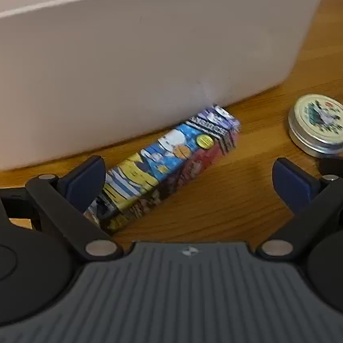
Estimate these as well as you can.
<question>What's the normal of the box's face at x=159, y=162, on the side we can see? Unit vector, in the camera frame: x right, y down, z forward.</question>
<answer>(0.05, -0.51, -0.86)</answer>
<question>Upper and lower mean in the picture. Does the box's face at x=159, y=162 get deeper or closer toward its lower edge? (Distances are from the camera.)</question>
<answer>closer</answer>
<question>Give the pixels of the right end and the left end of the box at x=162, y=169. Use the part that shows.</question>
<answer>x=232, y=113 and x=91, y=222</answer>
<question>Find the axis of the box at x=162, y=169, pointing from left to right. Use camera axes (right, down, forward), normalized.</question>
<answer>(0.73, -0.59, 0.36)</answer>
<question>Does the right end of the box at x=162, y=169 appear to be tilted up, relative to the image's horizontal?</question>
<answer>yes</answer>
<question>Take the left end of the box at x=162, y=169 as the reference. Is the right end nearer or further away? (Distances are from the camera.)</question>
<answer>further away</answer>
